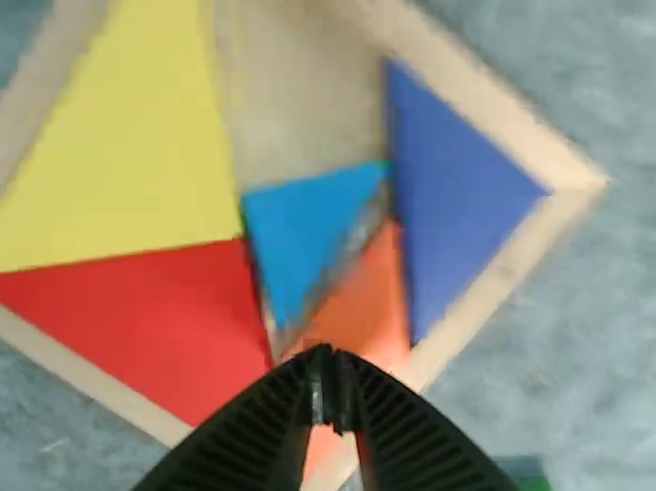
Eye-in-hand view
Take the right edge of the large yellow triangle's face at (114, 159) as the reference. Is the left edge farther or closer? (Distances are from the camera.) Farther.
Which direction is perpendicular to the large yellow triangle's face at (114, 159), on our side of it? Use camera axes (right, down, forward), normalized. [-0.09, 0.18, -0.98]
